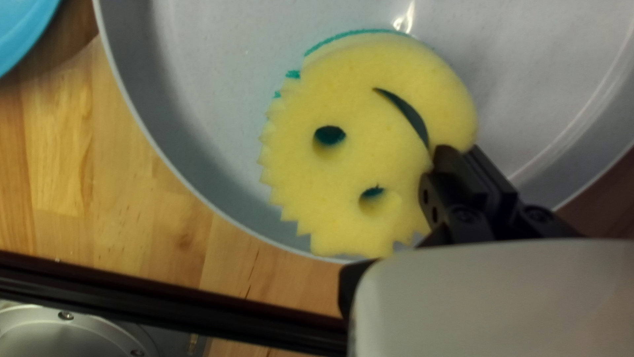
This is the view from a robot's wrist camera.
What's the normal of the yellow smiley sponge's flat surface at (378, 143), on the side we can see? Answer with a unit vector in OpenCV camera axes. [0.01, 0.42, -0.91]
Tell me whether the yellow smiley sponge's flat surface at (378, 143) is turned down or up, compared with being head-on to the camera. Down
